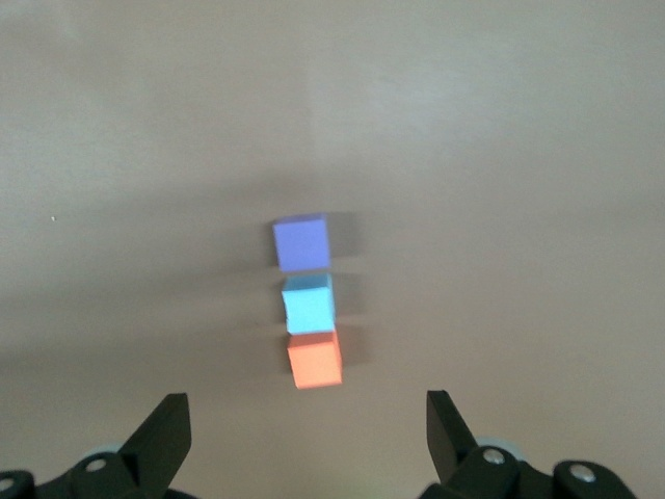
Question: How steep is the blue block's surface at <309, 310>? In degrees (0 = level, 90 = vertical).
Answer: 1 degree.

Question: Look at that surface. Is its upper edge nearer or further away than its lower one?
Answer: Nearer.

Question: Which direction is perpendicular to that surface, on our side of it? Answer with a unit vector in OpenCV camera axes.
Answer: (-0.03, 0.28, -0.96)

